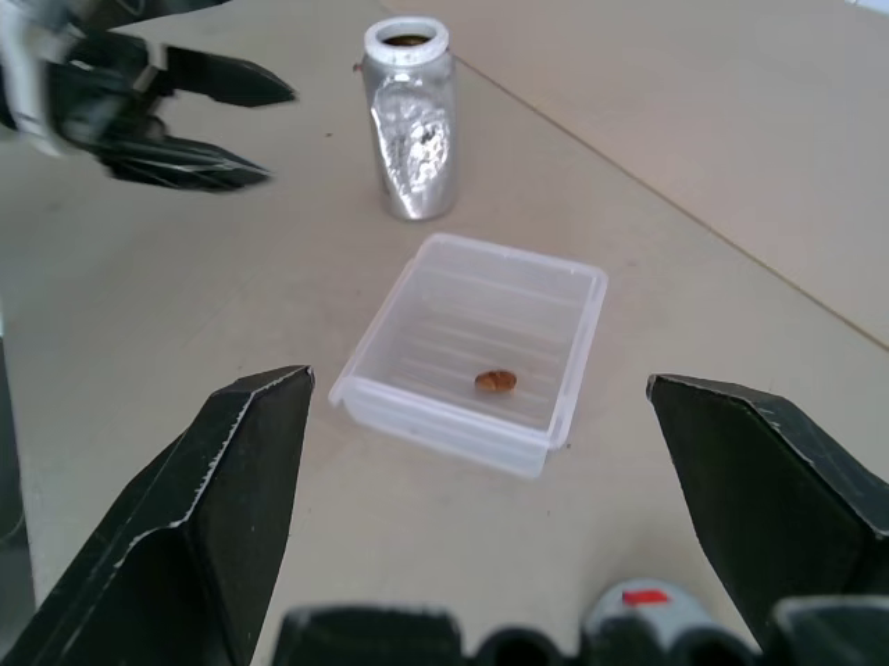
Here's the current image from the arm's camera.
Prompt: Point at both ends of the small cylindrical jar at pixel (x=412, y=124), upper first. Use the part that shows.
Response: (x=402, y=16) and (x=422, y=220)

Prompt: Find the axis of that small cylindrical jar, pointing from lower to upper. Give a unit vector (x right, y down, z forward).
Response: x=-0.06, y=-0.71, z=-0.70

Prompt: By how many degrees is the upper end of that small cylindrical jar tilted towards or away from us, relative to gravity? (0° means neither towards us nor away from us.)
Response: Away from us by 6°.

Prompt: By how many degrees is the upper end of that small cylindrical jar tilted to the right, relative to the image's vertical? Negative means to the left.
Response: -6

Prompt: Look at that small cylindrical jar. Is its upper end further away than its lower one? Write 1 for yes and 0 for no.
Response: 0

